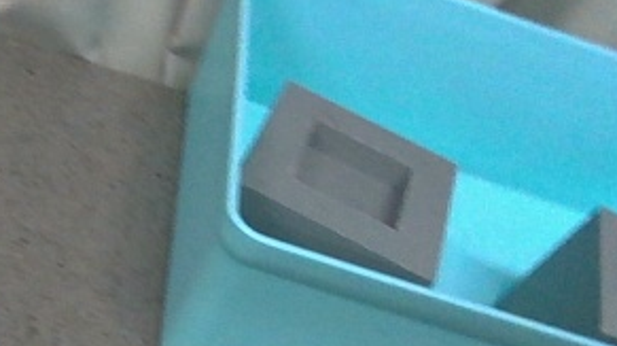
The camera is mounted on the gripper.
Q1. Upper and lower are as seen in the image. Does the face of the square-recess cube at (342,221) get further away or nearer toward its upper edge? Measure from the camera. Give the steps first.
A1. Normal (right, down, forward): [0.42, -0.72, -0.55]
Result: Further away.

